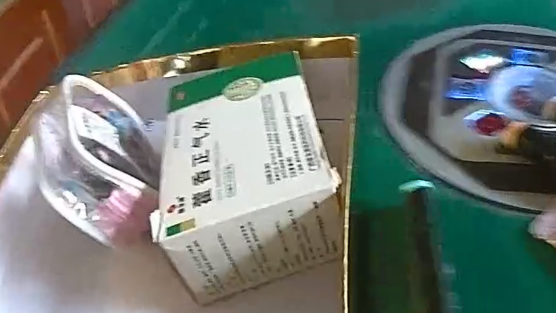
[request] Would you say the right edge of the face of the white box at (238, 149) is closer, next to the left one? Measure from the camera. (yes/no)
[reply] yes
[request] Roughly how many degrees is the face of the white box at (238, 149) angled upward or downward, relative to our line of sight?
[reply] 50 degrees upward
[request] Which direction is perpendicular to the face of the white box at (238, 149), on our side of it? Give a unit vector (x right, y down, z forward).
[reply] [-0.23, -0.73, -0.65]
